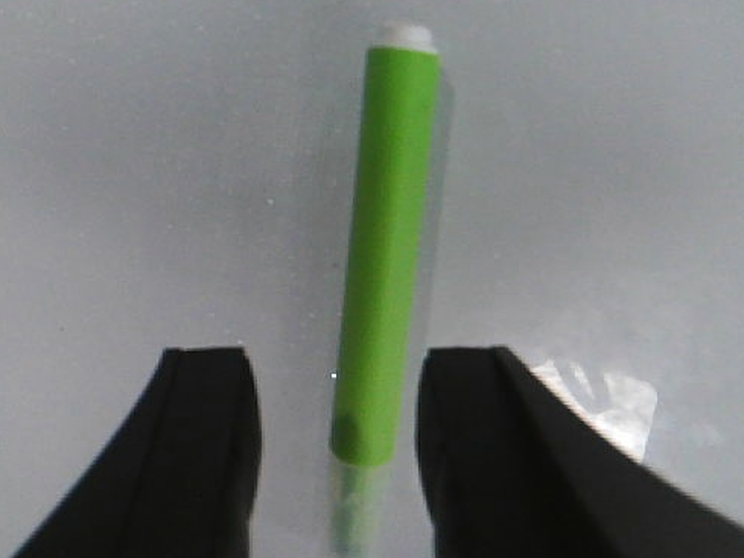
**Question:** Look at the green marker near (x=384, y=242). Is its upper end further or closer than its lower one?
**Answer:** closer

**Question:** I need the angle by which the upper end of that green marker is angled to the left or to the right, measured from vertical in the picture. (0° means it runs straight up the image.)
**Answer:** right by 6°

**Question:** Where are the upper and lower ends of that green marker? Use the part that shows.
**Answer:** (x=409, y=24) and (x=359, y=466)

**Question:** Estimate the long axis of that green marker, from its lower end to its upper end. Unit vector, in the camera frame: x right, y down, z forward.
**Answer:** x=0.11, y=-0.97, z=-0.23

